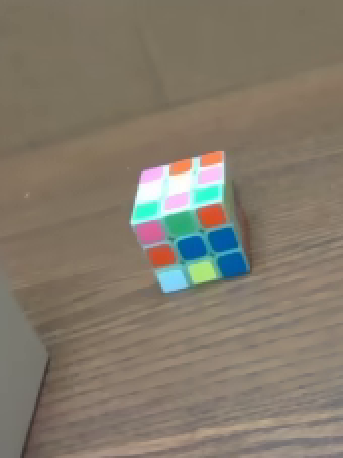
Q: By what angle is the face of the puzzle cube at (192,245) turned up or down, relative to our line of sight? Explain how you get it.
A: Normal (right, down, forward): [-0.08, 0.61, -0.79]
Result: 39 degrees down
